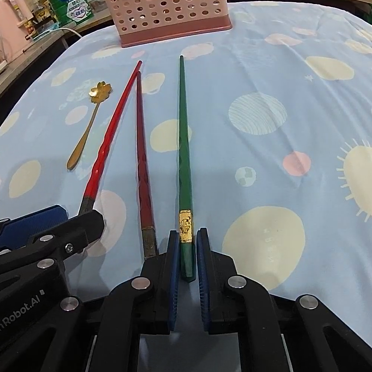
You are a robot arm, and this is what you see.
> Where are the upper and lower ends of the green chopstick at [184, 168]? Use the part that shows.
[181, 55] and [187, 282]
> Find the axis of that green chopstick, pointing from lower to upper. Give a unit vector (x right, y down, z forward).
[-0.03, -0.82, 0.56]
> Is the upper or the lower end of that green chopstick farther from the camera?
upper
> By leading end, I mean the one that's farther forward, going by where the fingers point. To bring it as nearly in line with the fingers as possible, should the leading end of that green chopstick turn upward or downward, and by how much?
turn it down by 40 degrees
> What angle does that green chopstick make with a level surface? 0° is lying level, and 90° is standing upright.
1 degree
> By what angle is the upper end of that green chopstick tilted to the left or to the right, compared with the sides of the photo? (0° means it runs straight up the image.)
left by 2 degrees
